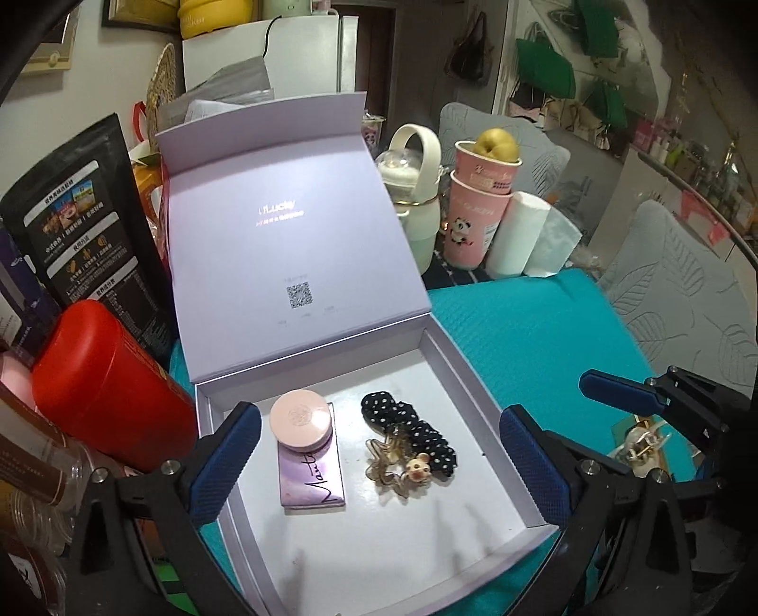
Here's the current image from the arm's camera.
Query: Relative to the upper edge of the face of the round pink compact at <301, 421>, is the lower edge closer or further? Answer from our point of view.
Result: Closer.
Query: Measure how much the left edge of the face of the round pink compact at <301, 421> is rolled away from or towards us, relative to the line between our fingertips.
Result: Towards by 3°.
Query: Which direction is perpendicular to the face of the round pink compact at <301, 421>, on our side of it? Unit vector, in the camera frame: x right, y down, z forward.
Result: (0.07, -0.68, -0.73)
